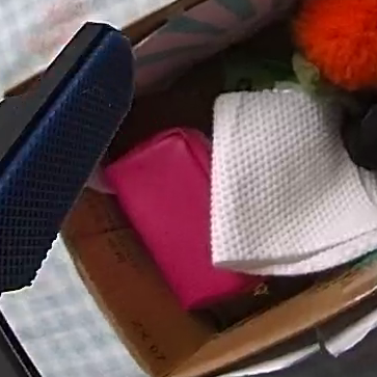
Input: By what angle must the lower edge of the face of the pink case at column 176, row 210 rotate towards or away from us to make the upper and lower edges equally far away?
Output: Turn it 5 degrees towards us
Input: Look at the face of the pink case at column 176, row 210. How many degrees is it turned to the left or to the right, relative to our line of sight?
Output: 22 degrees to the left
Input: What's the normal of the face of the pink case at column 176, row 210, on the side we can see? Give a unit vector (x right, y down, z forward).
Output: (-0.36, 0.05, -0.93)
